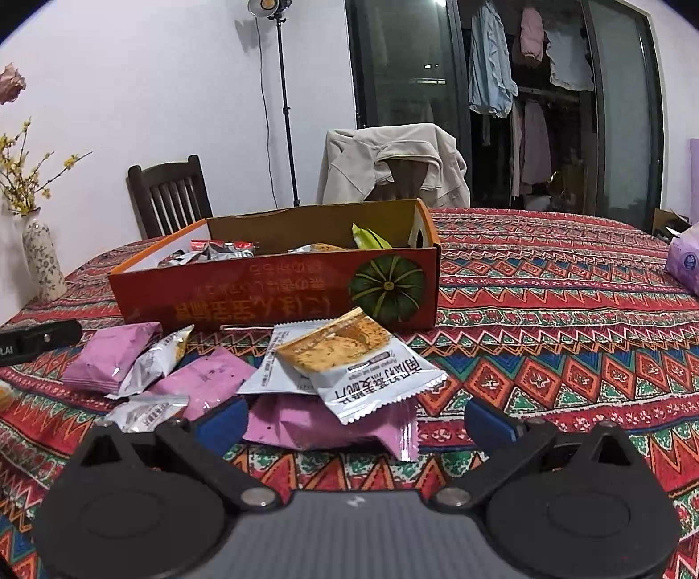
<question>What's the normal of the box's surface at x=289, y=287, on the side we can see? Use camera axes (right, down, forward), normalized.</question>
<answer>(-0.12, 0.46, -0.88)</answer>
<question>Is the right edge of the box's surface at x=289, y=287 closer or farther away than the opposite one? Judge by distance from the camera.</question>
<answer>Closer</answer>
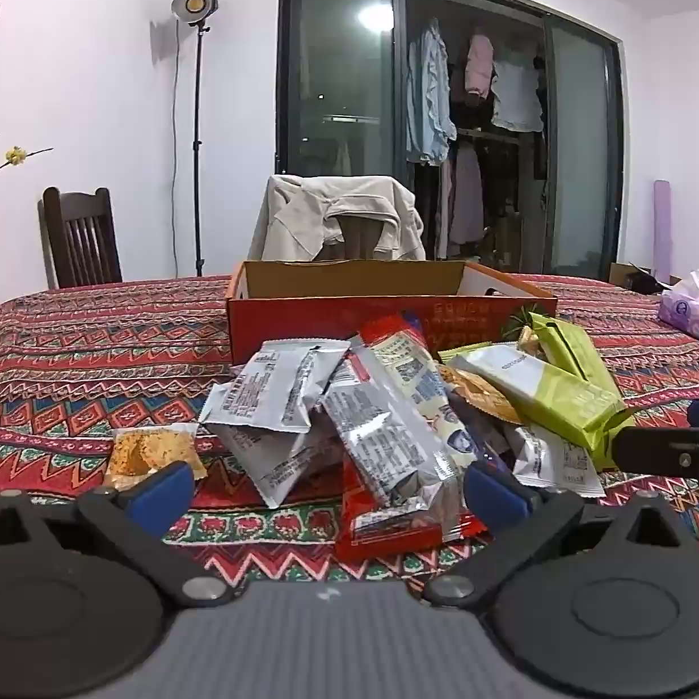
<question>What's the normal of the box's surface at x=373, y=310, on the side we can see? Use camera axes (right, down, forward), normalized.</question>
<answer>(0.19, 0.40, -0.90)</answer>
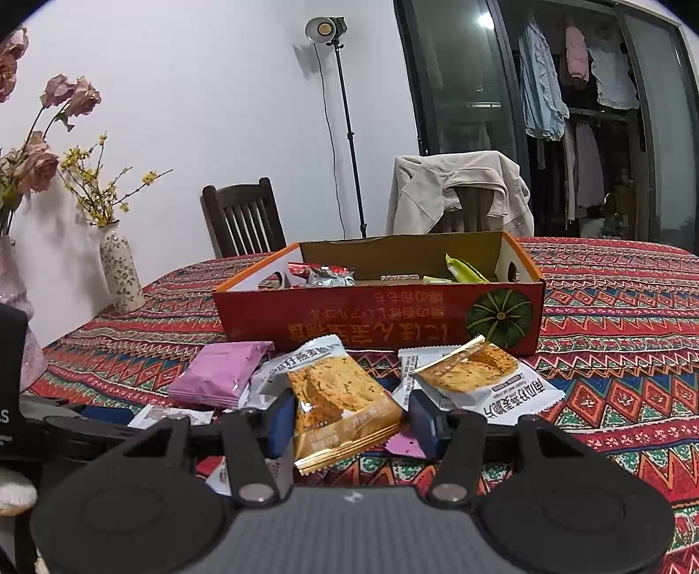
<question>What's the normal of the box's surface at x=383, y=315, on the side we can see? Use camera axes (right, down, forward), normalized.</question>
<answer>(-0.28, 0.40, -0.87)</answer>
